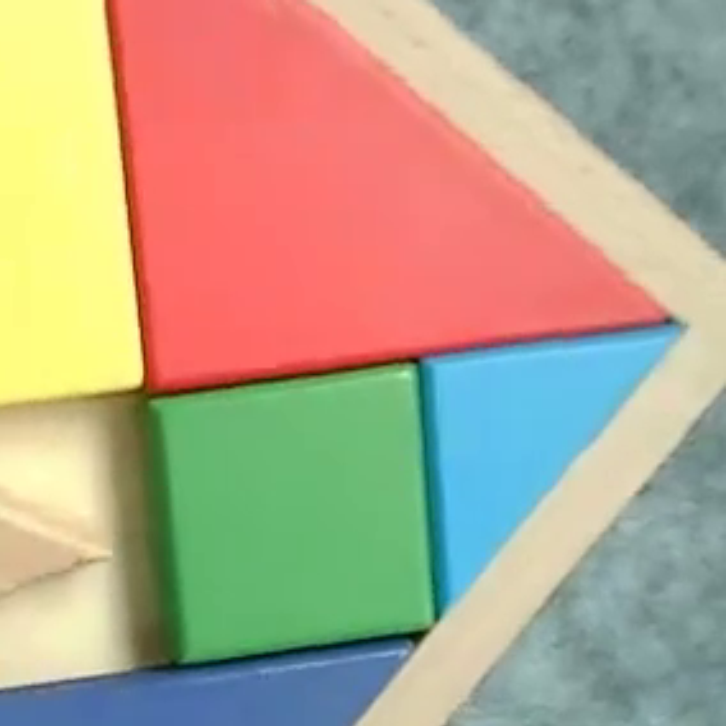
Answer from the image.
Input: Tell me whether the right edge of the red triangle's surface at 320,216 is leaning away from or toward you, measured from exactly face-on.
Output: away from me
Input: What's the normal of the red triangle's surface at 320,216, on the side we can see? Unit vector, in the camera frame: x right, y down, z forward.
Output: (0.37, -0.05, -0.93)
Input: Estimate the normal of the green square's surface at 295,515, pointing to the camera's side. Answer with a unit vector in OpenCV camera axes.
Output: (0.35, -0.03, -0.94)
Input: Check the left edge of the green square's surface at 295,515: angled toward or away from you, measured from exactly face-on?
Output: toward me
